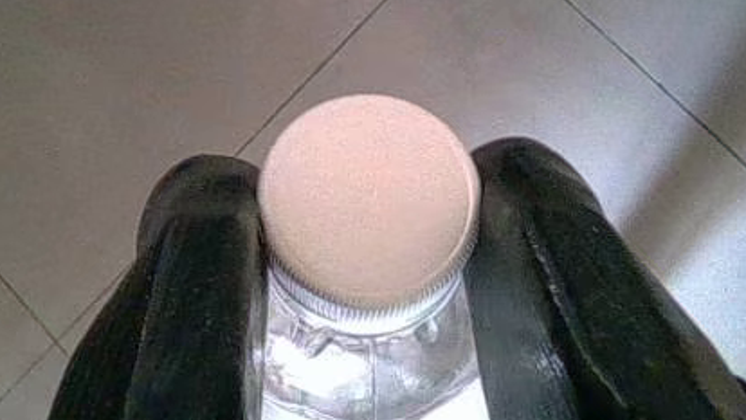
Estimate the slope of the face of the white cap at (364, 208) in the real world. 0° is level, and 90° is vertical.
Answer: 24°
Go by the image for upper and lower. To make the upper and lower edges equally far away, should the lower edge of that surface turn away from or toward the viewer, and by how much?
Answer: turn it 16° away from the viewer
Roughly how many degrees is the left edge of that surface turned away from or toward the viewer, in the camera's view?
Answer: 3° toward the viewer
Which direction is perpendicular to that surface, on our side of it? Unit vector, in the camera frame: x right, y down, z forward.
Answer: [0.06, -0.28, -0.96]
